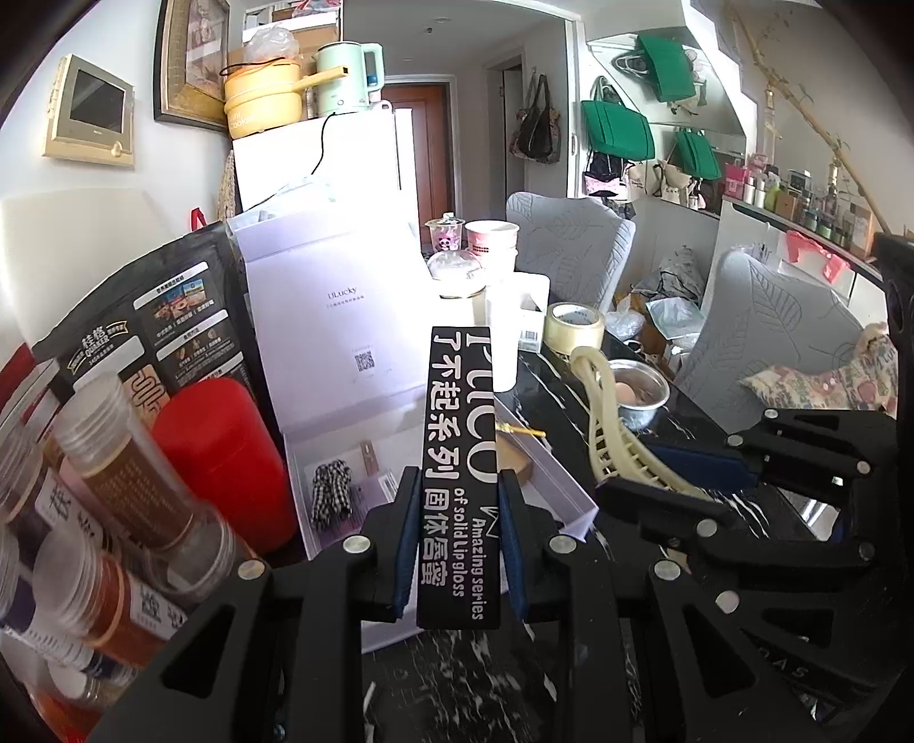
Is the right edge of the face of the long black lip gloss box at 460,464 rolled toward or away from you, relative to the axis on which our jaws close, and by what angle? away from me by 1 deg
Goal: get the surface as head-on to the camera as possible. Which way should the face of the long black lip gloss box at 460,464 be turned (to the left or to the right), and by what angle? turn it to the left by 2 deg
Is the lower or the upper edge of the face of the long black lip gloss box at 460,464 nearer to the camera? the lower edge
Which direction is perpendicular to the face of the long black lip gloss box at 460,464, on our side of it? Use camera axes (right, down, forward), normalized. (0.03, -0.59, -0.81)
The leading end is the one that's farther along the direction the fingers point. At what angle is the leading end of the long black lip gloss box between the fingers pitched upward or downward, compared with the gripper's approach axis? upward by 41 deg
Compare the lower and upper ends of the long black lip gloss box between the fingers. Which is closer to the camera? the lower end
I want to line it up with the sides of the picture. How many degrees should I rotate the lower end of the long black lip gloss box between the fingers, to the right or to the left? 0 deg
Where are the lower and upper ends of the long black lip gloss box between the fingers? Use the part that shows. 459,631 and 460,325
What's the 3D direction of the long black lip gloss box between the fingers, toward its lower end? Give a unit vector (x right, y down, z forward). (0.00, 0.81, -0.59)
